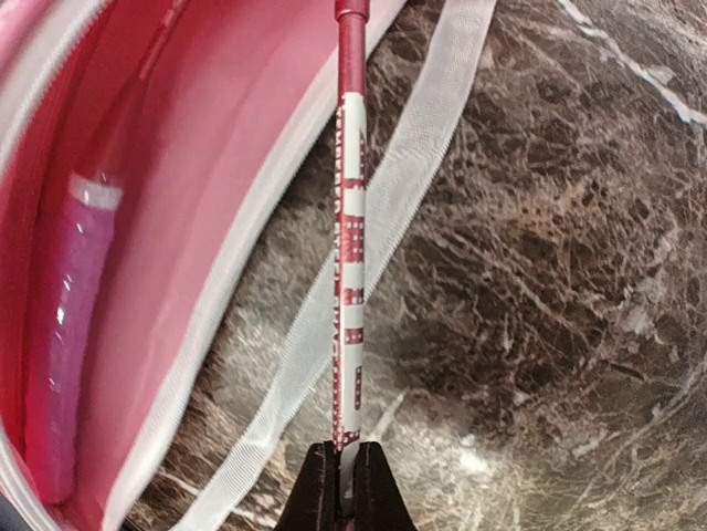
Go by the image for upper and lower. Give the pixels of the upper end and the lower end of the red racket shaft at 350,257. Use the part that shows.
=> 354,0 and 344,514
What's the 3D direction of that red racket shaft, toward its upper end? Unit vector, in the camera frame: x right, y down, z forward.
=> x=0.02, y=-0.99, z=-0.10
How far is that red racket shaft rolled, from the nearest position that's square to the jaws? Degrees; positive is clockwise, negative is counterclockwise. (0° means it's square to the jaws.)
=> 1
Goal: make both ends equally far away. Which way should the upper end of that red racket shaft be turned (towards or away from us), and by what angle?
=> Turn it away from us by 8 degrees.
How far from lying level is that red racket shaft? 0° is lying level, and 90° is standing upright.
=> 3 degrees.
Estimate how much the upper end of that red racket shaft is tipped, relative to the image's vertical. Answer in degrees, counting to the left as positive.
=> -1
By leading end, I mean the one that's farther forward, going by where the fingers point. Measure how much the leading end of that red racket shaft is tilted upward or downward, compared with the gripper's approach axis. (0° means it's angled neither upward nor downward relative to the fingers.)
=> Up by 70 degrees.
